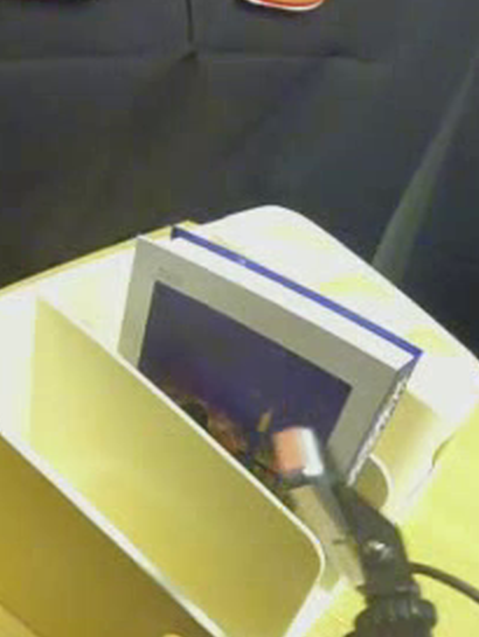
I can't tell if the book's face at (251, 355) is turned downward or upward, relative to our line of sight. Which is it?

Downward

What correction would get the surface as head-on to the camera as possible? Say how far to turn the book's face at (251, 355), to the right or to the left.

Turn it 36° to the right

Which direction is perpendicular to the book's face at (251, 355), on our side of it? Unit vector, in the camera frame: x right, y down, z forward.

x=-0.59, y=0.20, z=-0.78

